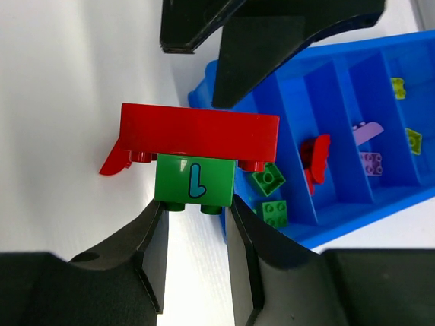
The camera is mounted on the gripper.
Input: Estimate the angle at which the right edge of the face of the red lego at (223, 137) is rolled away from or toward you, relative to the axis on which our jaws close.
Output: Toward me by 2°.
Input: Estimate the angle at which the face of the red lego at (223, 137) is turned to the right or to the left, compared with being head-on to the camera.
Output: To the right by 3°.
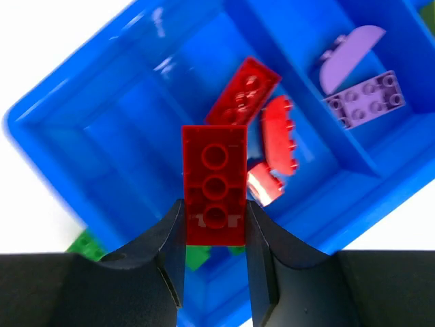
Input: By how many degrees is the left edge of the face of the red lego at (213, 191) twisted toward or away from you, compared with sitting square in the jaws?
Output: Away from me by 1°.
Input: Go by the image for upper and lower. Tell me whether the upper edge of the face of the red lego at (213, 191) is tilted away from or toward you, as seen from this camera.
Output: Toward me.
